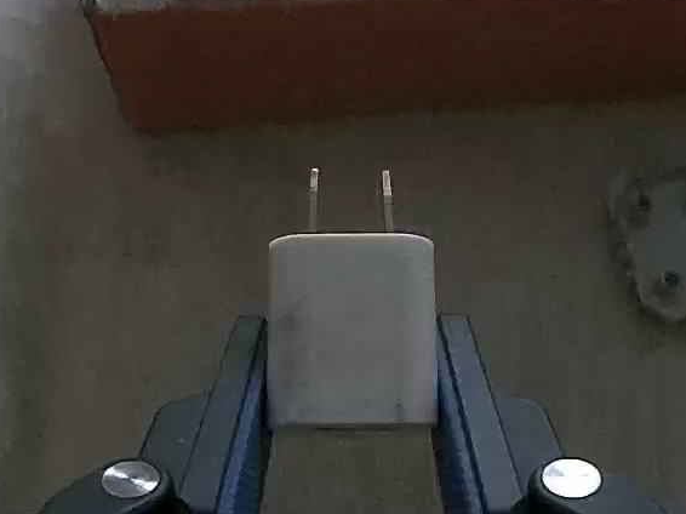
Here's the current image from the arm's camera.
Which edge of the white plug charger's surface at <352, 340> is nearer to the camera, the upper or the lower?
Lower.
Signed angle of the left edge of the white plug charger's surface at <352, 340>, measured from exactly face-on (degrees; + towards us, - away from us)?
-3
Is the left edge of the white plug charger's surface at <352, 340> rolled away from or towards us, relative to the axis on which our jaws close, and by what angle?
3 degrees away.
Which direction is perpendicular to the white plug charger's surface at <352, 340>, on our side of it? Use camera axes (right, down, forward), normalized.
[-0.06, -0.27, -0.96]
